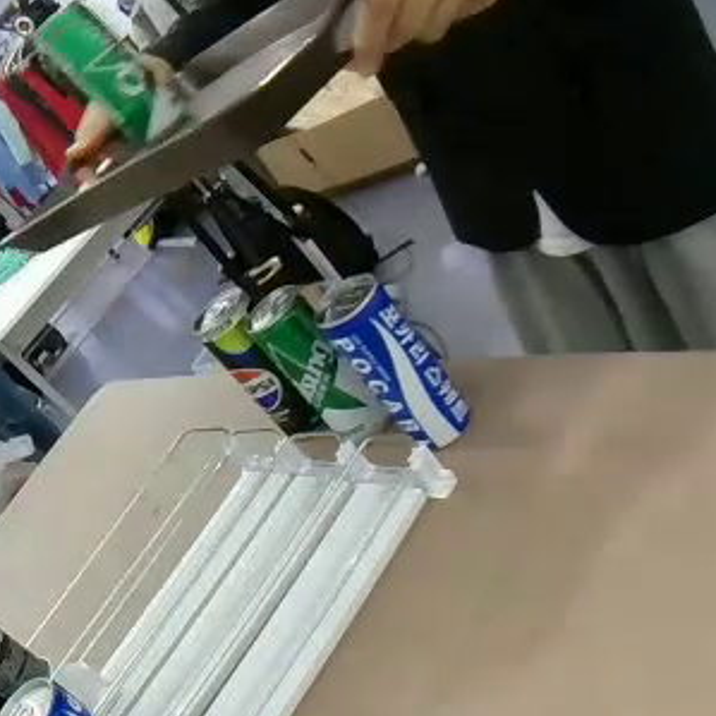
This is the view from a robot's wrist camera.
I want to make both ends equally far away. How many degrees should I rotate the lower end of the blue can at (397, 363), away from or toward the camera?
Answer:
Turn it 29° toward the camera.
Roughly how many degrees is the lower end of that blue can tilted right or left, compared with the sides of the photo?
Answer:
38° right.
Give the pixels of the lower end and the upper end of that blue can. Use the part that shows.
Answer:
(455, 440) and (336, 287)
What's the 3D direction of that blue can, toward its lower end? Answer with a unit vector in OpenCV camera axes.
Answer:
(0.57, 0.69, 0.45)
